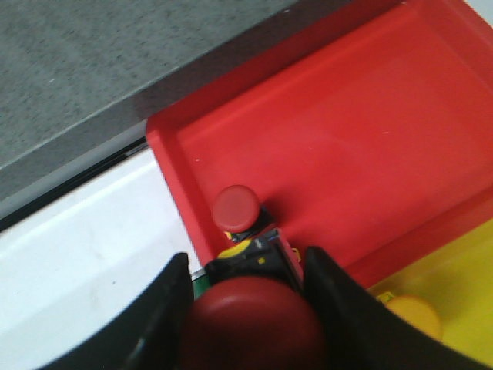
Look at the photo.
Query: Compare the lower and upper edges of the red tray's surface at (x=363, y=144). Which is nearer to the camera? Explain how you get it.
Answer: Normal (right, down, forward): [-0.22, -0.32, -0.92]
Result: Lower.
